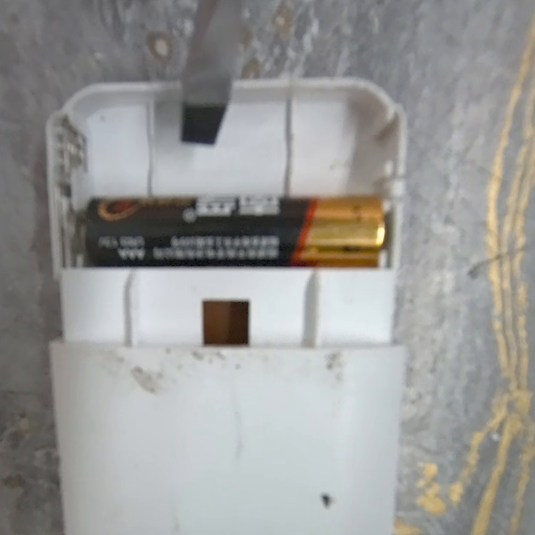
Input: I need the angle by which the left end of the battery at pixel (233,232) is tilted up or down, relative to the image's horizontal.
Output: 1° up
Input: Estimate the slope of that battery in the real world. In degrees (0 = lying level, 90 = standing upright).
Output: 0°
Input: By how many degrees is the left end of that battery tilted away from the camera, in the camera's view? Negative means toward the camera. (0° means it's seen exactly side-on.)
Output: -2
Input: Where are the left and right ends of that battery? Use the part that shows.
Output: (82,230) and (386,235)
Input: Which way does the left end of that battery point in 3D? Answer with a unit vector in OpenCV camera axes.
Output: x=-1.00, y=-0.02, z=-0.10
